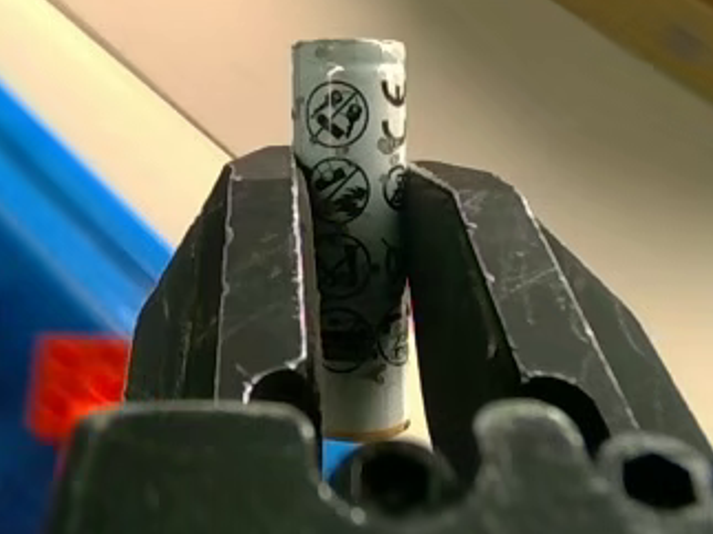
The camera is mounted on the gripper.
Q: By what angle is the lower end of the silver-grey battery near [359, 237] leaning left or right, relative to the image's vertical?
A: right by 2°
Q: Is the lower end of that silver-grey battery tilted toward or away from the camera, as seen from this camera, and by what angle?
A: away by 11°
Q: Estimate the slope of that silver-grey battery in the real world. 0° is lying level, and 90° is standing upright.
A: 37°
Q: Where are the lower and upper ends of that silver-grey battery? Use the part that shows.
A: [365, 440] and [354, 40]
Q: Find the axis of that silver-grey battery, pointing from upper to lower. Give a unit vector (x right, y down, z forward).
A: (0.02, 0.98, 0.21)
